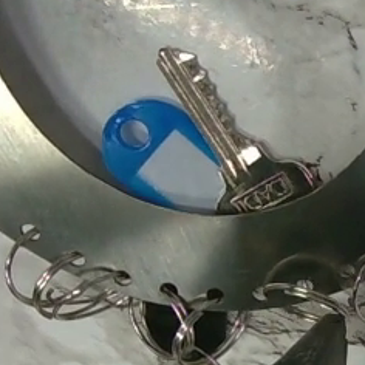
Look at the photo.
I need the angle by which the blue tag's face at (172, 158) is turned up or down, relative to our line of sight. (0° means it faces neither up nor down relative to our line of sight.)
23 degrees down
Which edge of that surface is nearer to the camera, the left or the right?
right
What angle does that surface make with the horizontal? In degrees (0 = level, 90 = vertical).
4 degrees
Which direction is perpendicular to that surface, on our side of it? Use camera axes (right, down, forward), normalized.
[-0.25, 0.41, -0.88]
